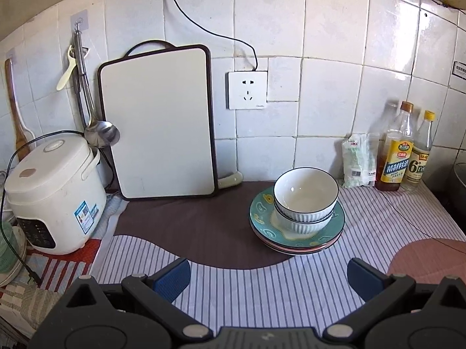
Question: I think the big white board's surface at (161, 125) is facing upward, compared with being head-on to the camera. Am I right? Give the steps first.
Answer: Normal (right, down, forward): (-0.02, 0.41, -0.91)
Result: No.

